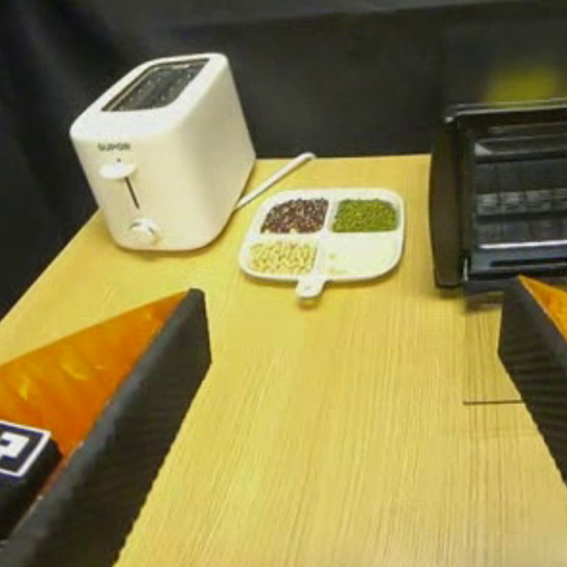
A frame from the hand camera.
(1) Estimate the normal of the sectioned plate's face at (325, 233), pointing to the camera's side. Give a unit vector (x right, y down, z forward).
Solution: (-0.18, -0.67, -0.72)
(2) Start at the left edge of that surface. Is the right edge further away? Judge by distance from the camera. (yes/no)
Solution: No.
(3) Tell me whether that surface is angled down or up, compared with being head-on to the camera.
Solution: Up.
